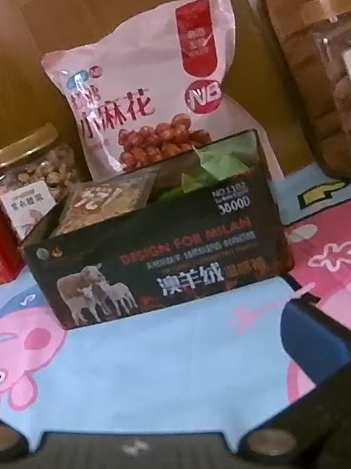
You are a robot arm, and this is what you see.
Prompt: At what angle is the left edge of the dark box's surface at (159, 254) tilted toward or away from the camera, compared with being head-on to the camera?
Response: Away by 10°

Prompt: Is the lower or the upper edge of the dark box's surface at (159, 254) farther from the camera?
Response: Lower

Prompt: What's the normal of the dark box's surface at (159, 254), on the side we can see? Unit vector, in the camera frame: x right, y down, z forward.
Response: x=-0.13, y=0.43, z=-0.90

